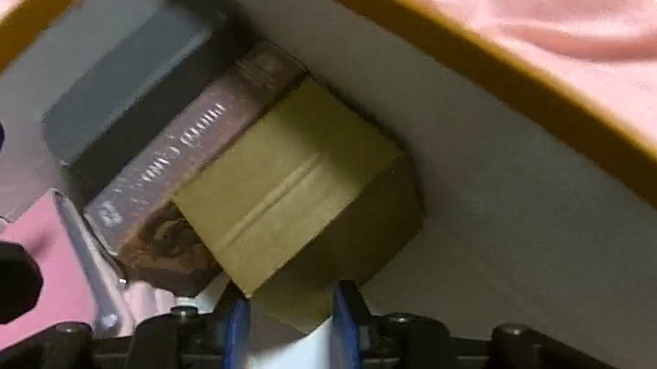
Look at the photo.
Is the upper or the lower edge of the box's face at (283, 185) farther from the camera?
upper
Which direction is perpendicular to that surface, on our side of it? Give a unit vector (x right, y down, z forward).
(-0.24, -0.41, -0.88)
